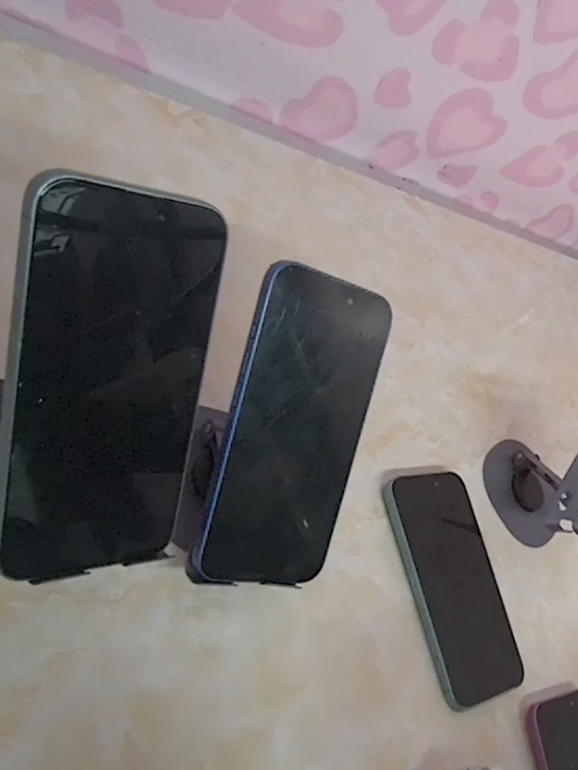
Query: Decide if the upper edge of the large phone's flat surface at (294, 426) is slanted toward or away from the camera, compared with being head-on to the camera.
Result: toward
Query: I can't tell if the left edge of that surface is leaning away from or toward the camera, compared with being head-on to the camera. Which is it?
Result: toward
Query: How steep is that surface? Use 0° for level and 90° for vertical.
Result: 42°
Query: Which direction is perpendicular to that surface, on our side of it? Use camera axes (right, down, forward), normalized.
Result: [0.50, 0.24, -0.83]
